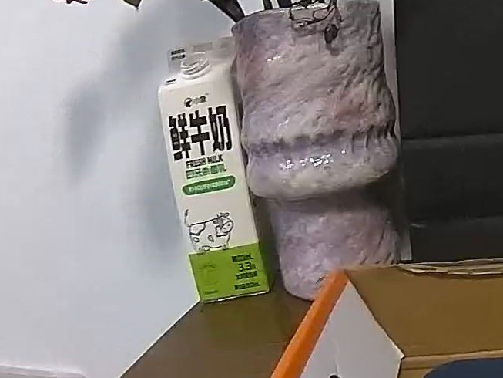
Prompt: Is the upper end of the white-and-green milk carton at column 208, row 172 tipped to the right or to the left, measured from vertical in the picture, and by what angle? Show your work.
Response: Ends: upper column 191, row 42; lower column 237, row 300
Result: To the left by 10°.

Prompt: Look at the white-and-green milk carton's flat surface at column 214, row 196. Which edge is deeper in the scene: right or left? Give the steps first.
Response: Normal (right, down, forward): (-0.21, 0.20, -0.96)
Result: The left edge.

